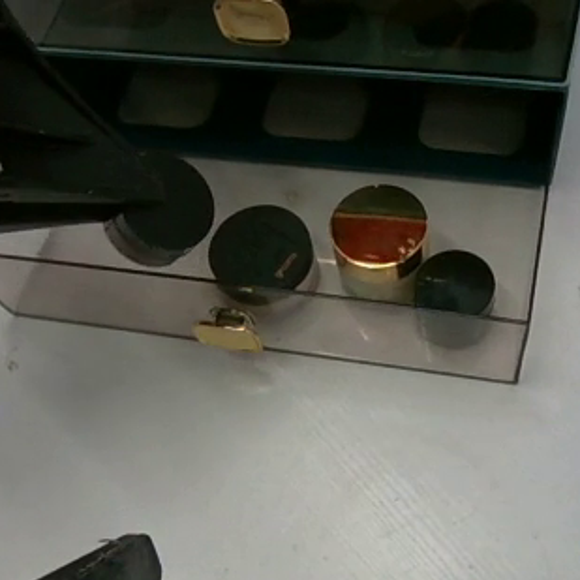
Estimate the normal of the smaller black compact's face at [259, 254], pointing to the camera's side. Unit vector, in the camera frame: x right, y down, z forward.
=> [-0.19, -0.52, -0.83]
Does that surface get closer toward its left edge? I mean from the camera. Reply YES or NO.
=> NO
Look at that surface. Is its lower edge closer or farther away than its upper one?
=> Closer
